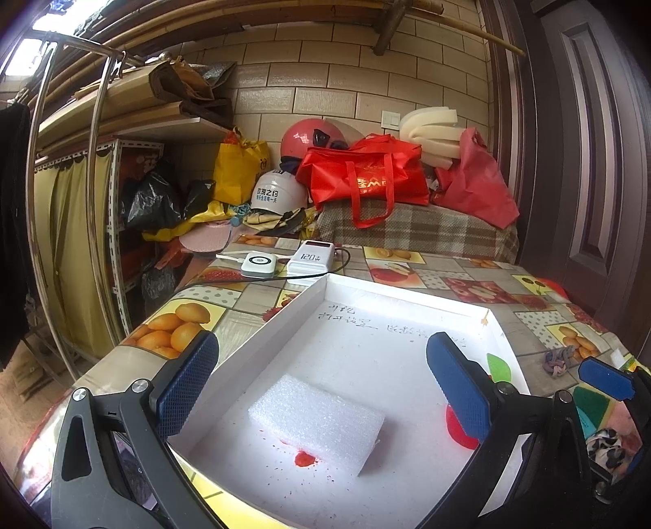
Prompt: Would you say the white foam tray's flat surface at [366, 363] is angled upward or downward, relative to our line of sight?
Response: up

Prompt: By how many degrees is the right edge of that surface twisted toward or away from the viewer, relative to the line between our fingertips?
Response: away by 5°

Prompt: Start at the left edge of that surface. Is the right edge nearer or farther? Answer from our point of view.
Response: farther

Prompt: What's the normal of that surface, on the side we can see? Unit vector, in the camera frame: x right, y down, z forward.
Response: (0.10, -0.94, -0.34)

